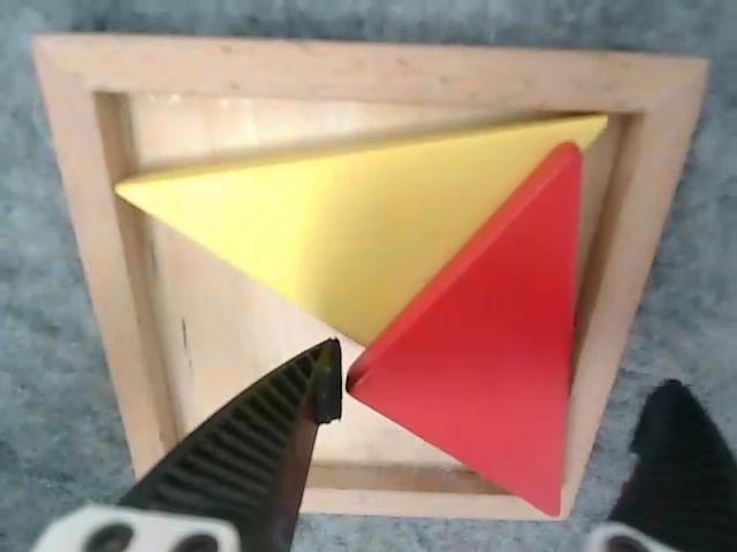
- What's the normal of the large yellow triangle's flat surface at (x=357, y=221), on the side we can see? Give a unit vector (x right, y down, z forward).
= x=-0.02, y=0.46, z=-0.89
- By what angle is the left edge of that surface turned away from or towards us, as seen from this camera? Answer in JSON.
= {"direction": "away", "degrees": 3}
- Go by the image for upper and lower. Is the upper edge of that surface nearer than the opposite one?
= yes
